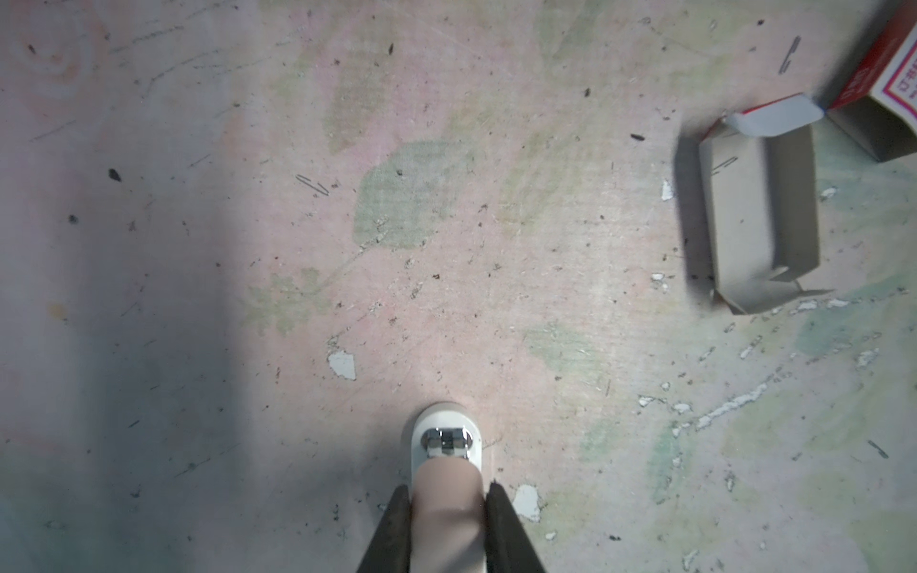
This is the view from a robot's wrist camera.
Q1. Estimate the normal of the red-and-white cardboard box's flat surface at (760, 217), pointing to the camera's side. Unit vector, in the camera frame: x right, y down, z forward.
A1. [0.05, 0.10, -0.99]

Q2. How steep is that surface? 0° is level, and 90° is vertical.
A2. 1°.

